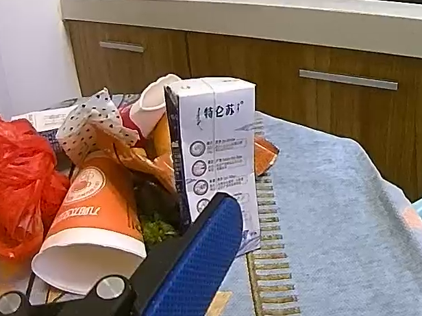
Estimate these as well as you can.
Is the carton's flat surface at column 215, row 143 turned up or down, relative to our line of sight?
Down
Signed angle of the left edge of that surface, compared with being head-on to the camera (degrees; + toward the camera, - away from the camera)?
23
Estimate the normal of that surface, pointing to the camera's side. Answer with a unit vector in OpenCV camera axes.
(0.35, 0.44, -0.83)
